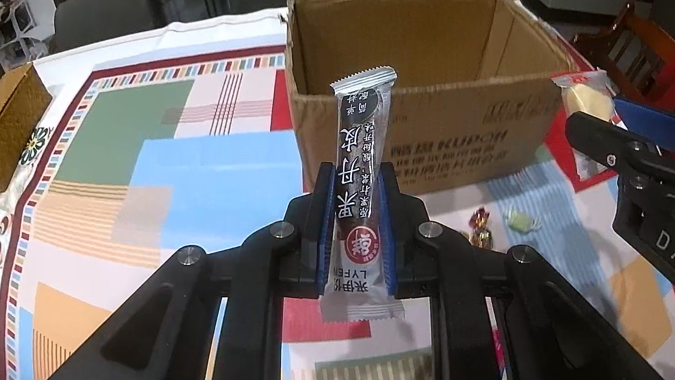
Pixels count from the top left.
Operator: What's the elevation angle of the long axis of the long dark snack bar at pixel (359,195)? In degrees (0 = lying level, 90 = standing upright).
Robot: 15 deg
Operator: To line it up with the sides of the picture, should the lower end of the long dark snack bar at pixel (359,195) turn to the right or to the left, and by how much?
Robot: turn it right by 2 deg
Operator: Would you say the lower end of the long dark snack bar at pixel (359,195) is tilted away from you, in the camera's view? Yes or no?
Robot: no
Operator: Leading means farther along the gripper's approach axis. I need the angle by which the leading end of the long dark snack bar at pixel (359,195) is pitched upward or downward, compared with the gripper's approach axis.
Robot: up by 42 deg
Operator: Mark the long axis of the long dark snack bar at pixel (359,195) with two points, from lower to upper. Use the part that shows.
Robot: (355,322) and (362,65)
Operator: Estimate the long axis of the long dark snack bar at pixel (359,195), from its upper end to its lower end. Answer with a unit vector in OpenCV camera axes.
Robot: x=-0.05, y=0.97, z=-0.25
